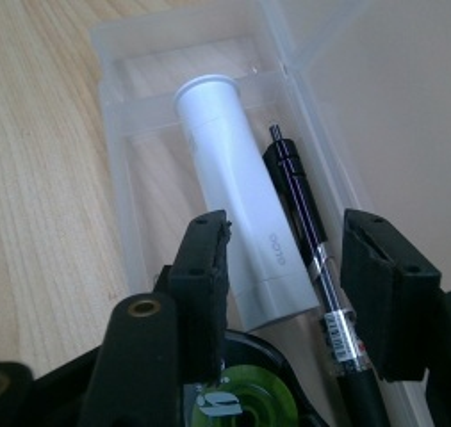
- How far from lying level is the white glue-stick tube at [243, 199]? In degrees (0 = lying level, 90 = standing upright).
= 0 degrees
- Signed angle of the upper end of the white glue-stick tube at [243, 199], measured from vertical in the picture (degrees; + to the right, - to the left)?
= -18
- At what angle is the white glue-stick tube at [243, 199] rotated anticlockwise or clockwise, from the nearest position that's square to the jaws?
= 22 degrees anticlockwise
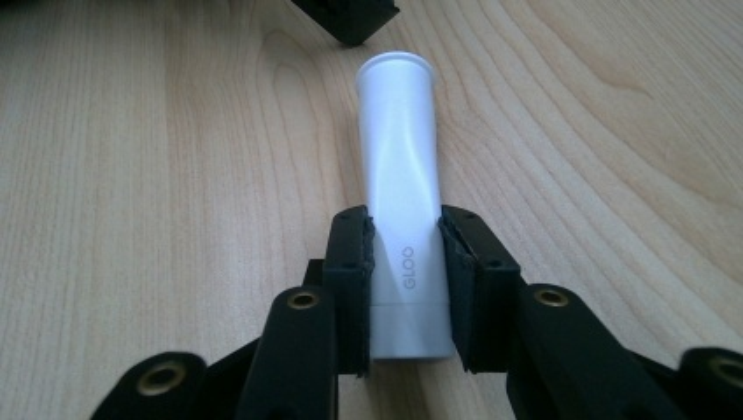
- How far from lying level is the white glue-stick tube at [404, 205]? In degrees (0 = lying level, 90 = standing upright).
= 0 degrees
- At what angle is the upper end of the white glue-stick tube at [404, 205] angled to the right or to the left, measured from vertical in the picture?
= 4 degrees left
